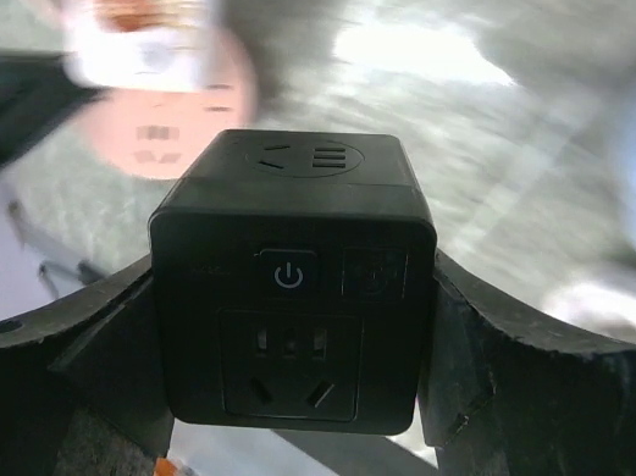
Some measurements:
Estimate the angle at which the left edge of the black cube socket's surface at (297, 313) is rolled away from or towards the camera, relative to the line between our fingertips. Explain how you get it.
Normal (right, down, forward): x=-0.06, y=0.42, z=-0.91
Line between the fingertips: x=1.00, y=0.00, z=-0.01
Result: Away by 3 degrees

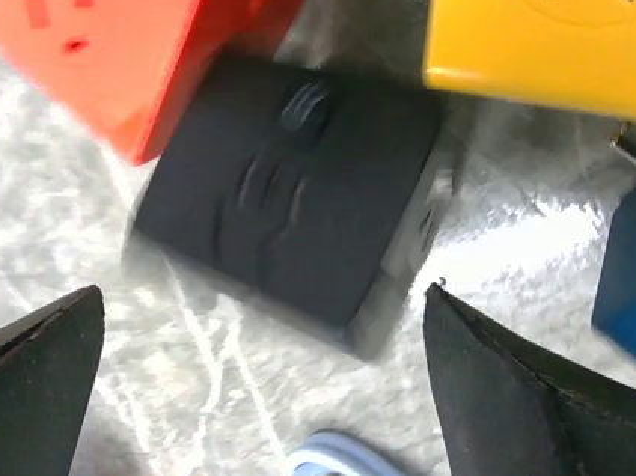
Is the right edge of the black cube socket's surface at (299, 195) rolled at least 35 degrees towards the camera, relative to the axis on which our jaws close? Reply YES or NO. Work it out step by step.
Normal (right, down, forward): x=-0.26, y=0.05, z=-0.97
Line between the fingertips: x=1.00, y=0.00, z=0.05
Result: NO

